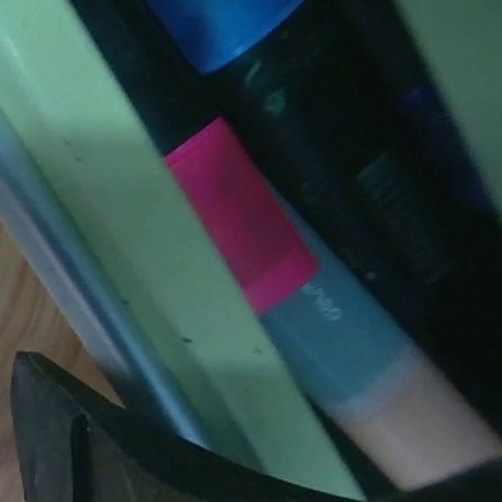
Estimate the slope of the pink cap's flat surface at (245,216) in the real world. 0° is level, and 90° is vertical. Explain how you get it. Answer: Normal (right, down, forward): x=0.51, y=-0.12, z=-0.85
Up: x=0.57, y=0.14, z=-0.81
Result: 16 deg
